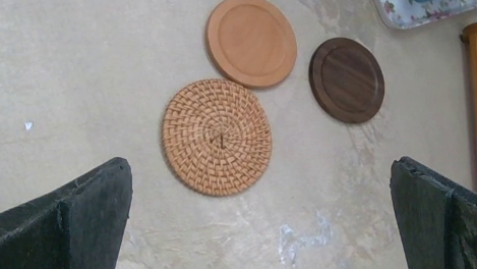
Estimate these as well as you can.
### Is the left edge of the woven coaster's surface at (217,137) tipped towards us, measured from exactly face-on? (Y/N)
Y

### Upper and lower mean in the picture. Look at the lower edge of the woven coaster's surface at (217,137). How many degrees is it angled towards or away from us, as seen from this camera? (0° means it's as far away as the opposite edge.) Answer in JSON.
{"direction": "towards", "degrees": 11}

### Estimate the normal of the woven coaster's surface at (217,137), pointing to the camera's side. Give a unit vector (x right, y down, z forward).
(0.38, -0.19, -0.91)

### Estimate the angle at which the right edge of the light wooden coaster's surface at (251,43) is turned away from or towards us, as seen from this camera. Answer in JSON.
{"direction": "away", "degrees": 26}

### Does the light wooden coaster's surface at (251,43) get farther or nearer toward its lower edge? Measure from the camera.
Nearer.

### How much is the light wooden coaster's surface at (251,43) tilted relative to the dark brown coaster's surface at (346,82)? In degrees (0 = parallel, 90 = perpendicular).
0 degrees.

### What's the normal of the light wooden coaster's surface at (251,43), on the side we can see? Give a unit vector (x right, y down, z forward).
(0.37, -0.19, -0.91)

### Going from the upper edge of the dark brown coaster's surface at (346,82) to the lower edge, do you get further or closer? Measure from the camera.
Closer.

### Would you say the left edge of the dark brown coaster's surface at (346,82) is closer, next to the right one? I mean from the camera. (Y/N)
Y

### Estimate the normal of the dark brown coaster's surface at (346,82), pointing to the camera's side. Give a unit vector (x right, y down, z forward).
(0.38, -0.19, -0.91)

